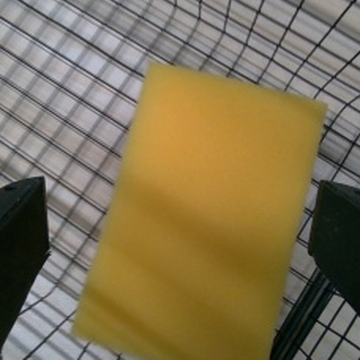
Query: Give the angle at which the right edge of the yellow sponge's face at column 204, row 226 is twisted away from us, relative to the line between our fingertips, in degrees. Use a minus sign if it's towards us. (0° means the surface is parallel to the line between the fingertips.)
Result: -5
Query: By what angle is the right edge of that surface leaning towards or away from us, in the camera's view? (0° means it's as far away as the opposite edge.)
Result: 5 deg away.
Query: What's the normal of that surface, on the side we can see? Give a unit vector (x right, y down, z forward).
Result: [0.02, -0.12, -0.99]
